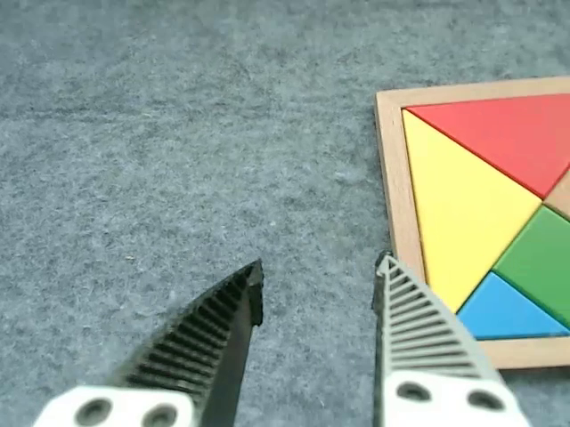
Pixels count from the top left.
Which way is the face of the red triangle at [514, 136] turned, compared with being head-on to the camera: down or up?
up
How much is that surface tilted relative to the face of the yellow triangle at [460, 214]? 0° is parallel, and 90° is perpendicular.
1 deg
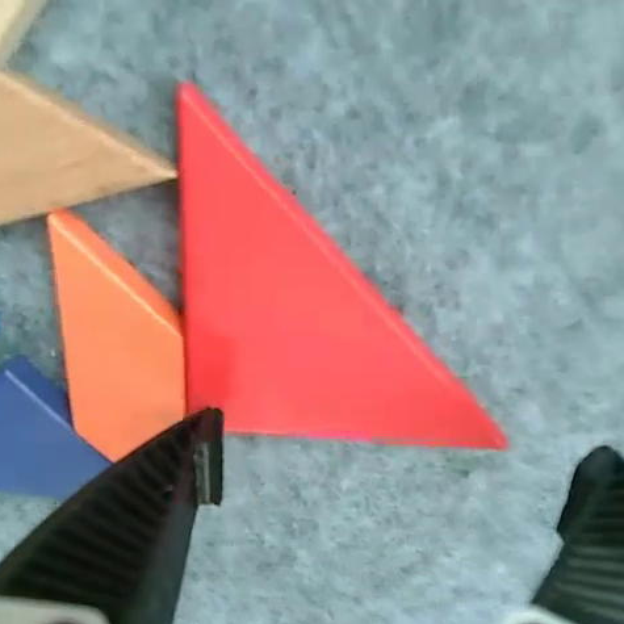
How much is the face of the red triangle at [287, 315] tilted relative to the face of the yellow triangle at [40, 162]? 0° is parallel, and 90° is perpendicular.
2 deg
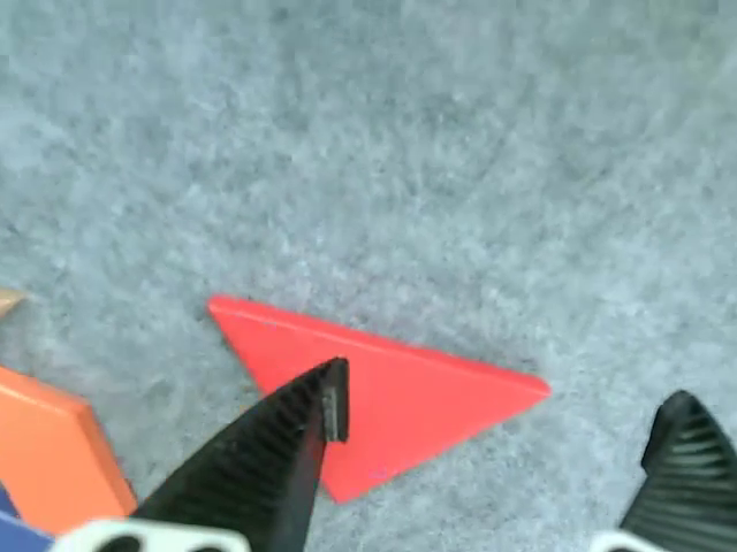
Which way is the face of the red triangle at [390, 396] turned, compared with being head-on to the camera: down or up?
down
